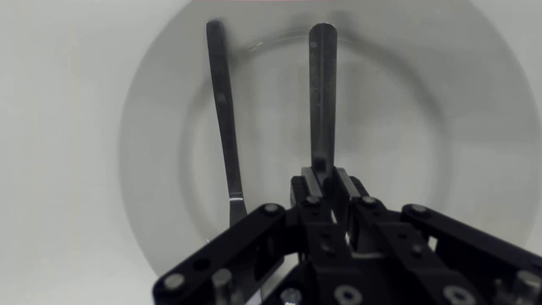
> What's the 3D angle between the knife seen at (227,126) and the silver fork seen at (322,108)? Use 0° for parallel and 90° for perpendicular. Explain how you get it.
Ends: upper (212,19); lower (240,225)
Axis, lower to upper (right, down, forward): [-0.13, -0.99, -0.06]
Other ends: upper (322,23); lower (322,187)
Other axis, lower to upper: [-0.02, -0.99, -0.10]
Result: 7°
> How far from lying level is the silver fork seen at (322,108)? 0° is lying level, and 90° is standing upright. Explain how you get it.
Ends: lower (322,187); upper (322,23)
Axis, upper to lower (right, down, forward): [0.02, 0.99, 0.10]
Up: [-0.21, 0.07, -0.97]
Result: 1°
